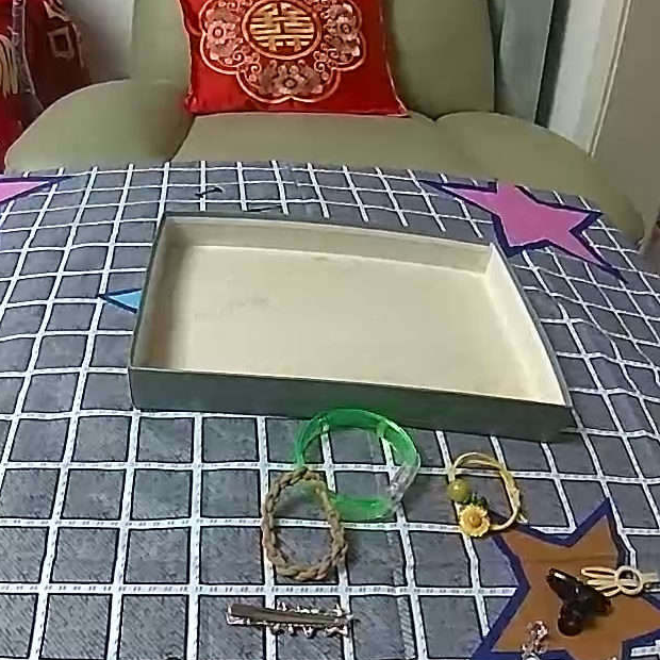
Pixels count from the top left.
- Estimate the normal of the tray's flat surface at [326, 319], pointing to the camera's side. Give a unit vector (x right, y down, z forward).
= [0.14, -0.79, -0.60]
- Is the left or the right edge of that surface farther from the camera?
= right
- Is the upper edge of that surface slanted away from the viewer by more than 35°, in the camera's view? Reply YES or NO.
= YES
